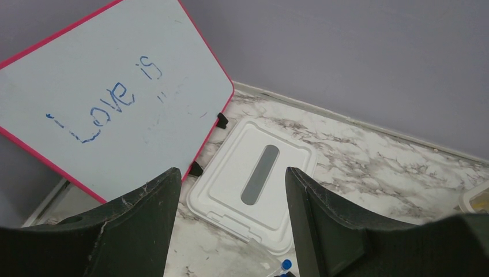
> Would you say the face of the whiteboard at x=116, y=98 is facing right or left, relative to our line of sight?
right
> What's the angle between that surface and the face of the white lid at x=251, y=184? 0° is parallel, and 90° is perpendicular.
47°
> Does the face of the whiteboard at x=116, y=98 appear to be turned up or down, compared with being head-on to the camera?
up
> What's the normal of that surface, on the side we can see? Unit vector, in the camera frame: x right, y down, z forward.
x=0.81, y=-0.14, z=-0.56
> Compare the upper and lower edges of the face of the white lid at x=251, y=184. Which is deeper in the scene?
the upper edge
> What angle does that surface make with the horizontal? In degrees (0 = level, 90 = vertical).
0°
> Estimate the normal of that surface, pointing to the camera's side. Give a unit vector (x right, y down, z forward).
x=0.21, y=-0.64, z=-0.74
